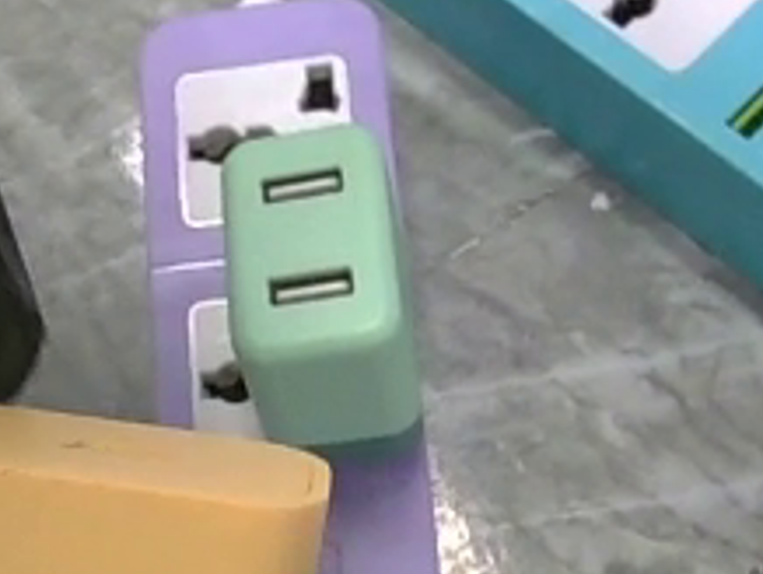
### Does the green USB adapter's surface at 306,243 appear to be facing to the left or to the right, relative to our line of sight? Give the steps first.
Normal (right, down, forward): x=-0.09, y=-0.47, z=-0.88
Result: left

